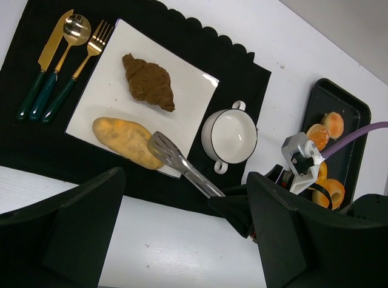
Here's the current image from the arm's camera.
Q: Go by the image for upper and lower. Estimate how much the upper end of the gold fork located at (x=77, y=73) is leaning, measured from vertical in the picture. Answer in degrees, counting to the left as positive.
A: -34
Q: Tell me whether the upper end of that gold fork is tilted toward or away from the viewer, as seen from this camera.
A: away from the viewer
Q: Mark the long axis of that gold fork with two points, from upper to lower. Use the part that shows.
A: (x=110, y=24) and (x=44, y=123)
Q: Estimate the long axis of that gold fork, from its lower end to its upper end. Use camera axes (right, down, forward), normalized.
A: [0.45, -0.87, 0.20]
